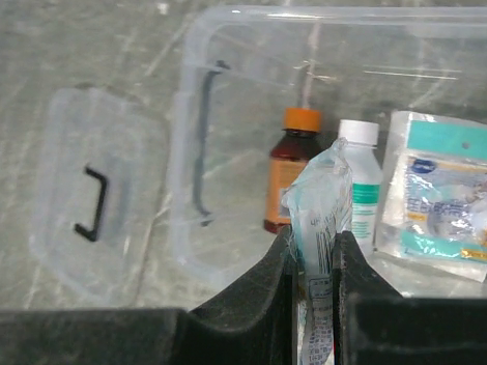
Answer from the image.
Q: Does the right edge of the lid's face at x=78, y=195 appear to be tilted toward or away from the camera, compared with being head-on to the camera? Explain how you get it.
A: Normal (right, down, forward): (-0.60, 0.06, -0.80)
Result: toward
